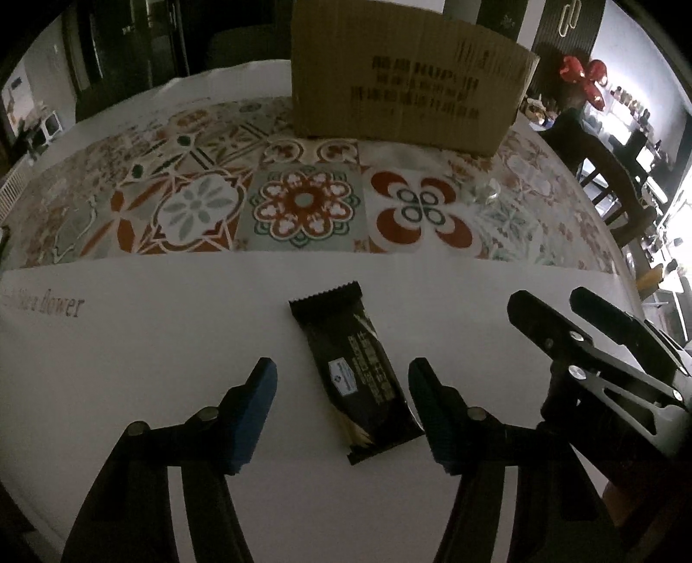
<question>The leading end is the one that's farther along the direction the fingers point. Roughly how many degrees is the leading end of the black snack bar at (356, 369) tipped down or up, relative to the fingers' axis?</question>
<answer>46° up</answer>
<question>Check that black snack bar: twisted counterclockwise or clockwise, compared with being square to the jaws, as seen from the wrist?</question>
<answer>counterclockwise</answer>
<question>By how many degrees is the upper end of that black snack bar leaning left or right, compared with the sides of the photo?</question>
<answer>23° left</answer>
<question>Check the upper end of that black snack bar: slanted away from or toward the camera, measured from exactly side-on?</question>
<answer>away</answer>
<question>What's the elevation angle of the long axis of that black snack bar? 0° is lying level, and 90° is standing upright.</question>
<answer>2°</answer>
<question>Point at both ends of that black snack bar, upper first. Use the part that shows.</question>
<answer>(323, 288) and (390, 449)</answer>
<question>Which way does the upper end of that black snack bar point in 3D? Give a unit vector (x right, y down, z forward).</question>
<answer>[-0.37, -0.80, 0.48]</answer>
